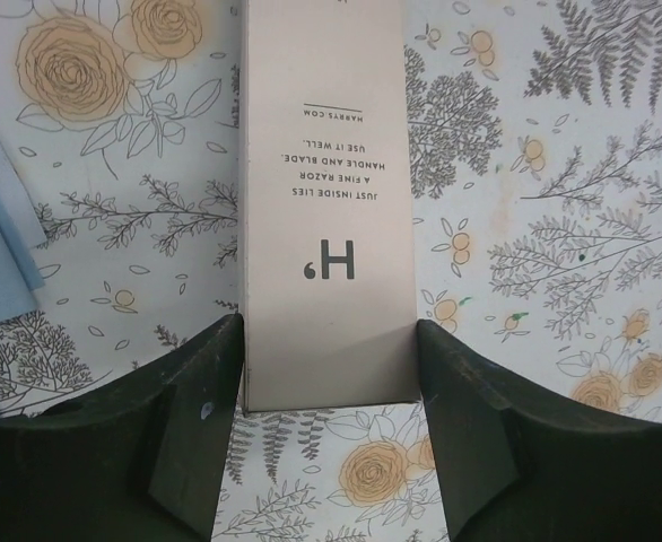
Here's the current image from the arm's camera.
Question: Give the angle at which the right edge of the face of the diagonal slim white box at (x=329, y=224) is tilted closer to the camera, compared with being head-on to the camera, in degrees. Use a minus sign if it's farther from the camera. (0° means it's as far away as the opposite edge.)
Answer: -17

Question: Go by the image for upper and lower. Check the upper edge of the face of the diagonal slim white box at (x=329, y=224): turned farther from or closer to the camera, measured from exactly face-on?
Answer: farther from the camera

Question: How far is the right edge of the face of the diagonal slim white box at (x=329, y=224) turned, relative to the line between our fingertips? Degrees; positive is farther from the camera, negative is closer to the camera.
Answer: 17

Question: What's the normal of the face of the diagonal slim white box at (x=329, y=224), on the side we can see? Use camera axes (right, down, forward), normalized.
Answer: [0.29, -0.14, -0.95]

